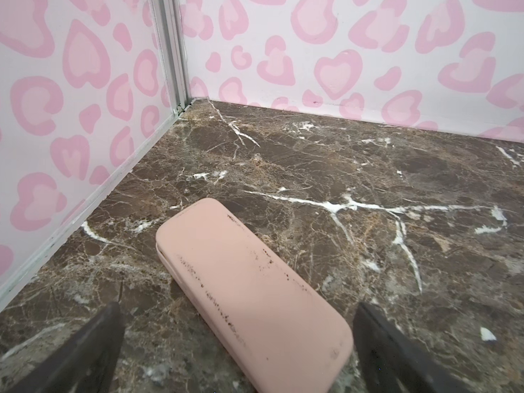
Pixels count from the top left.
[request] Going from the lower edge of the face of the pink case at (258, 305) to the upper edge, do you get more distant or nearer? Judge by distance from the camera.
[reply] more distant
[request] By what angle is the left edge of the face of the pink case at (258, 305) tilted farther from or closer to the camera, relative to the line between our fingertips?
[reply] 0°
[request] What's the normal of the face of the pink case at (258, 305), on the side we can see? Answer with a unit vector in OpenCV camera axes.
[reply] (0.07, -0.70, -0.71)
